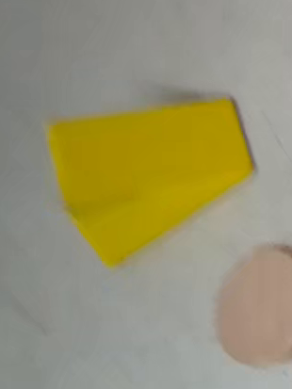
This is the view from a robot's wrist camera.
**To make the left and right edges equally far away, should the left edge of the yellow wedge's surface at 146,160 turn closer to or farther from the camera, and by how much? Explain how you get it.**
Normal (right, down, forward): [-0.11, -0.35, -0.93]
Result: Turn it closer to the camera by 7 deg.

